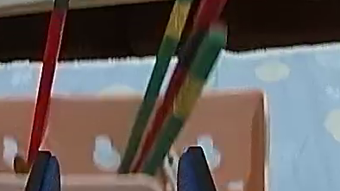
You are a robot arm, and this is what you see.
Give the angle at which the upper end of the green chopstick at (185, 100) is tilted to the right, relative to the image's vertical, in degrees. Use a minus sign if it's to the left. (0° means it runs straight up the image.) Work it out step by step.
Ends: upper (222, 24); lower (147, 175)
Result: 26
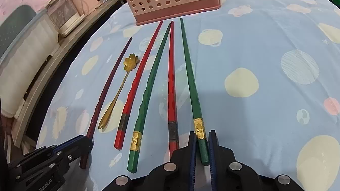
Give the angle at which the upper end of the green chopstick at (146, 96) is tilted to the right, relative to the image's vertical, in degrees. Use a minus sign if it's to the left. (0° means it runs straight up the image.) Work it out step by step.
Ends: upper (170, 23); lower (131, 172)
Result: 15
